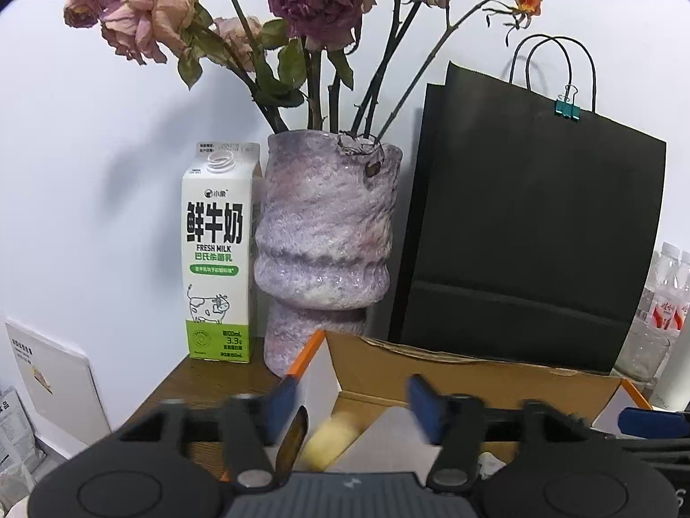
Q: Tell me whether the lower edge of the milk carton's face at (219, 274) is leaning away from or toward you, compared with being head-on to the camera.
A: Away
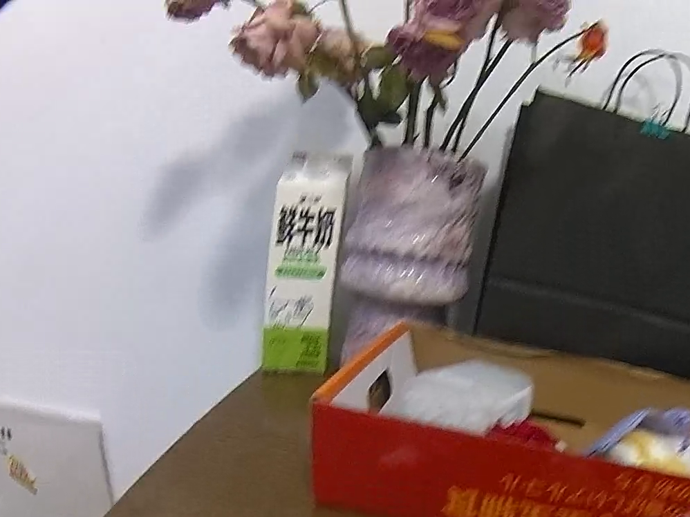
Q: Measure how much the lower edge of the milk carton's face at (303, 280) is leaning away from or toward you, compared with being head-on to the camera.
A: Away by 8°
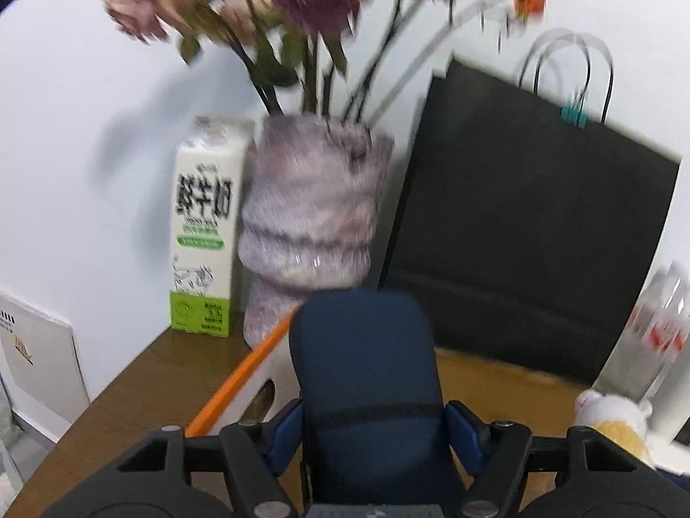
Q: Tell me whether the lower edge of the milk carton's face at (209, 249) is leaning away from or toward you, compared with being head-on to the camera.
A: Away
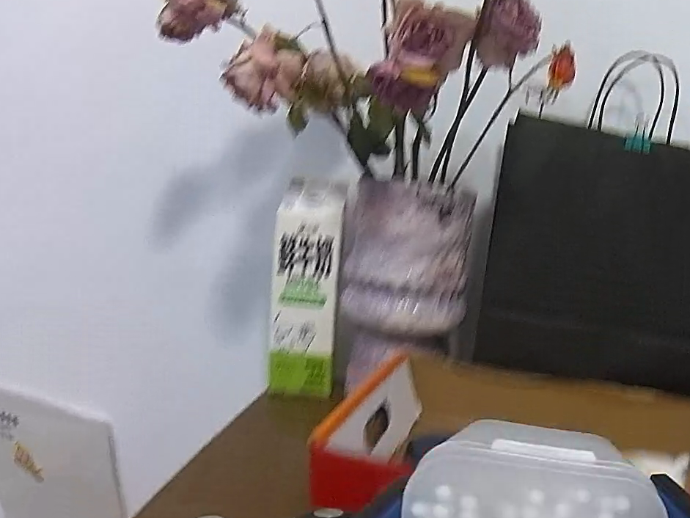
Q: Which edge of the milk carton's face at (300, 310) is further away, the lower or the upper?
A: Lower
